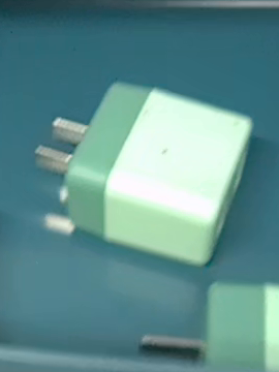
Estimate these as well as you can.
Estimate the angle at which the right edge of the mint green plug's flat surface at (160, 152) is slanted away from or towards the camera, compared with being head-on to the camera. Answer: away from the camera by 4°
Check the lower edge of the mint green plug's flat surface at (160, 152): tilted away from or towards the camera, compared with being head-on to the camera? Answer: towards the camera
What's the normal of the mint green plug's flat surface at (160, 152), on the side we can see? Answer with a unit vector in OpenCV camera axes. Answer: [0.04, -0.62, -0.78]
